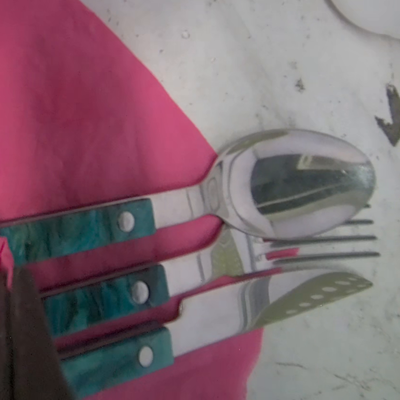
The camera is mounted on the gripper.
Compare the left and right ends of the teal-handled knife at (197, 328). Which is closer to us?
left
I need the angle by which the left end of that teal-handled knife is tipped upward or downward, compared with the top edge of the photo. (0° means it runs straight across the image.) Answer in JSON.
{"direction": "down", "degrees": 23}
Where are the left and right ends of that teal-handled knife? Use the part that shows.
(66, 383) and (353, 263)
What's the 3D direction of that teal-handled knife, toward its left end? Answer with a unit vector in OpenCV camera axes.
(-0.66, 0.22, -0.72)
